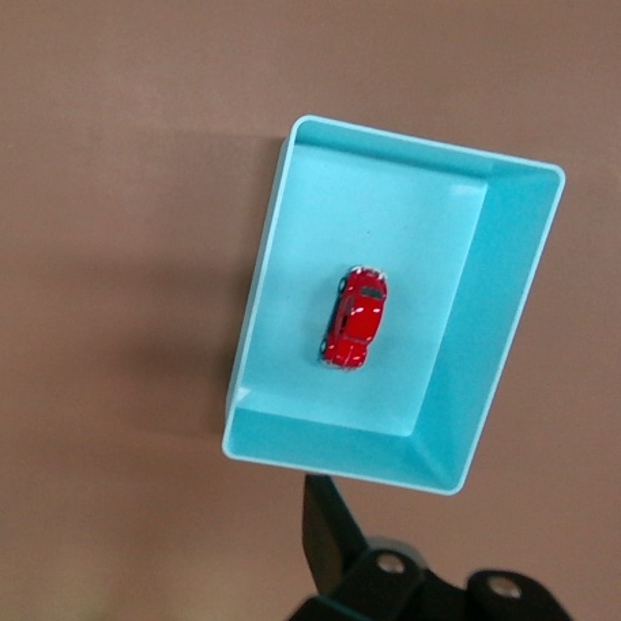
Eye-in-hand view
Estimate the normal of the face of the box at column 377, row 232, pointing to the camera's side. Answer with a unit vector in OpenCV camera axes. [0.20, 0.23, -0.95]
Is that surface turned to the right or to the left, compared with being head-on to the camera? Right
